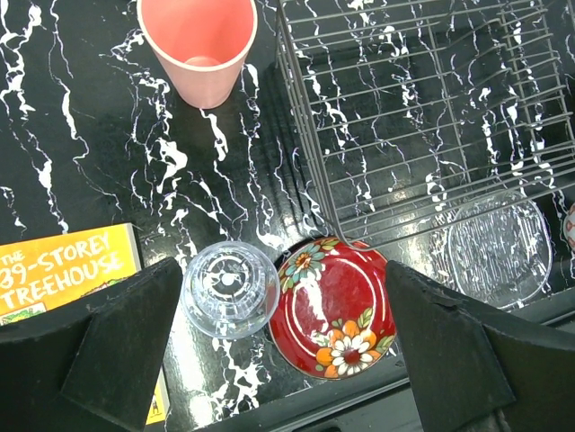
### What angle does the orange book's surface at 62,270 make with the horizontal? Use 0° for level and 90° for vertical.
2 degrees.

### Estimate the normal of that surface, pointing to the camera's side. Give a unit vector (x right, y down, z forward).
(0.18, -0.02, -0.98)

